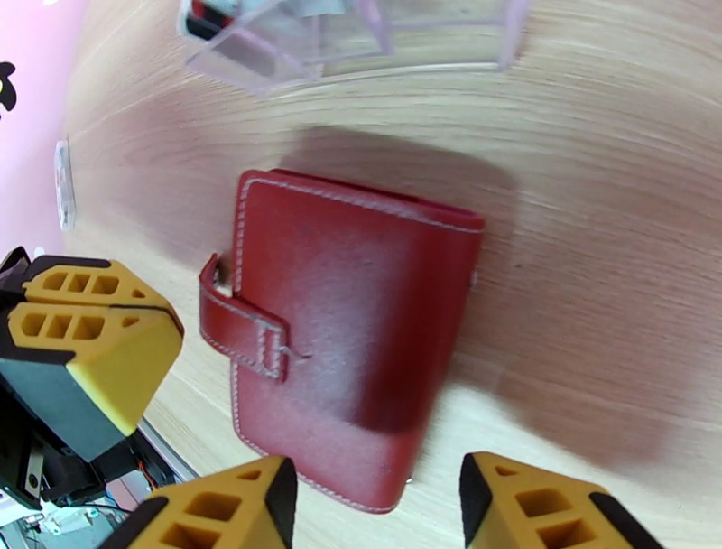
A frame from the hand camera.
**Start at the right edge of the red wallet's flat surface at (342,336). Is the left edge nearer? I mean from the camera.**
no

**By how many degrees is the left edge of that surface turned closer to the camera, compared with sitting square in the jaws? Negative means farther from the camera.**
-27

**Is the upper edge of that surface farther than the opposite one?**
no

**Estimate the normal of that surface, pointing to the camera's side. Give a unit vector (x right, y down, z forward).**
x=-0.48, y=0.20, z=-0.85

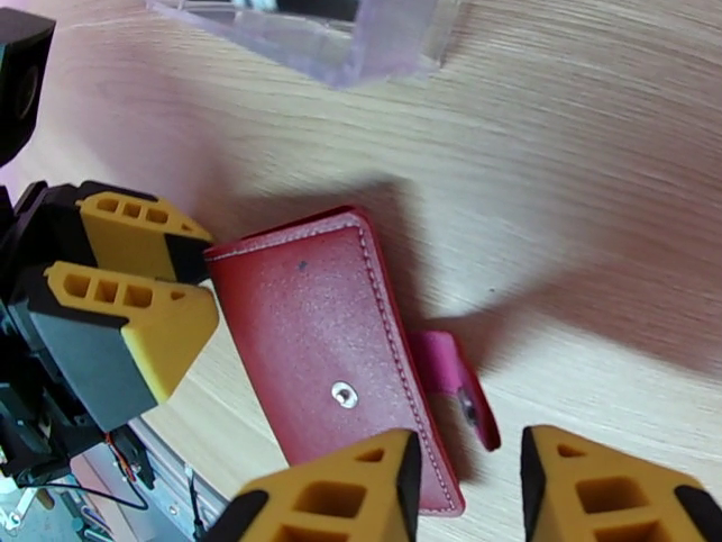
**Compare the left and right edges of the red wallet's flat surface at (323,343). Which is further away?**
left

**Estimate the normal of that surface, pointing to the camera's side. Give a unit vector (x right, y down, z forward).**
x=-0.52, y=0.29, z=-0.80

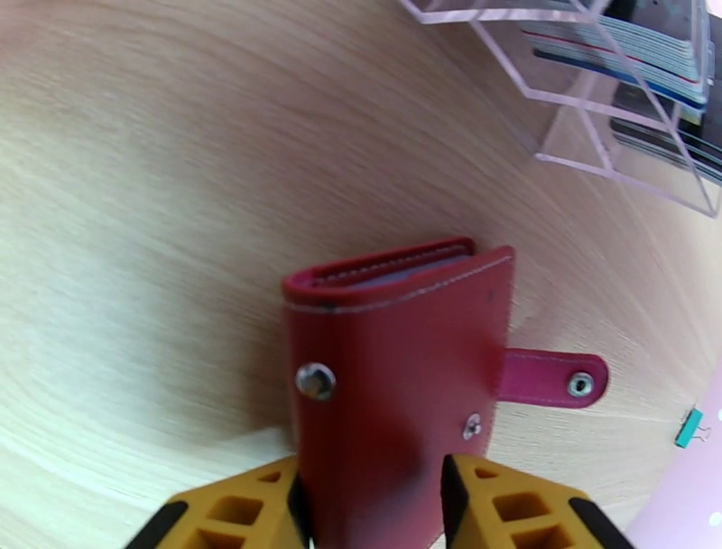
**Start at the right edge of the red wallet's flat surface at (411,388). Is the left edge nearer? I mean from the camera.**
yes

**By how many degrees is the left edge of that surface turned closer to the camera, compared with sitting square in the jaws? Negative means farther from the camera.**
48

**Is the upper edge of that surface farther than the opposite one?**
no

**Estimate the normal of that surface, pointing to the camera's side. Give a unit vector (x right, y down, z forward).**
x=0.72, y=0.14, z=-0.68

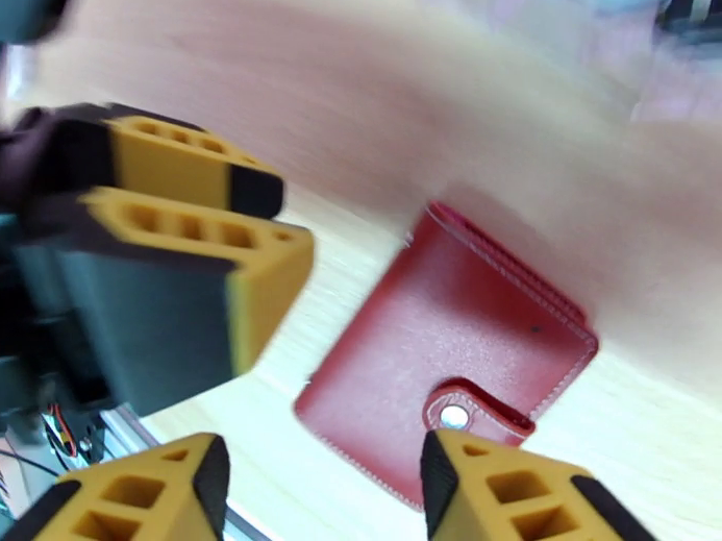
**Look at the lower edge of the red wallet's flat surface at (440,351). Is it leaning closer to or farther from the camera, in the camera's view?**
farther

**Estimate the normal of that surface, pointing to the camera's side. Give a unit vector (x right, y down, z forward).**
x=-0.43, y=0.15, z=-0.89

